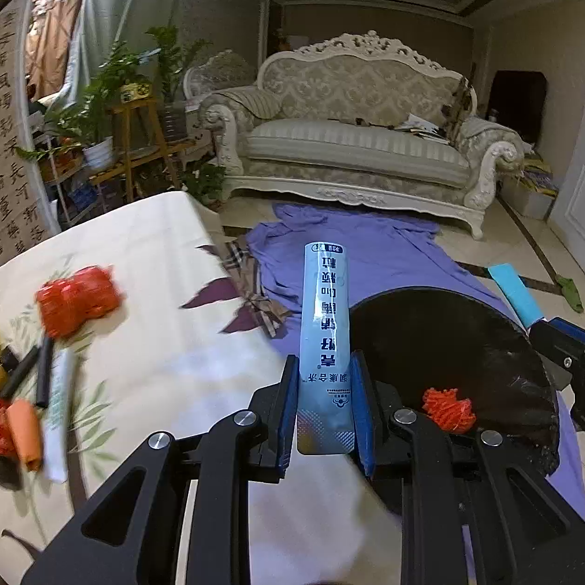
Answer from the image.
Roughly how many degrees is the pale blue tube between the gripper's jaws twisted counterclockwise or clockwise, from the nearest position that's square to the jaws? 1 degree clockwise.
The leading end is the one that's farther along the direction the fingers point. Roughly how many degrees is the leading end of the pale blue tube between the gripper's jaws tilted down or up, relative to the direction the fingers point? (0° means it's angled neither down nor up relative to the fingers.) 60 degrees up.
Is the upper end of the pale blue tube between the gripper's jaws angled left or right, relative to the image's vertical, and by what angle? 1 degree right.
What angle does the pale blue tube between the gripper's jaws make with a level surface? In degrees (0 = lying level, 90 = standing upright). 31 degrees.
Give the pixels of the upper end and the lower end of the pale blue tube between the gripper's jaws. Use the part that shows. (326, 242) and (323, 454)
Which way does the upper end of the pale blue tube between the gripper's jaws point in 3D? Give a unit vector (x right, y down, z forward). x=0.04, y=-0.97, z=0.26
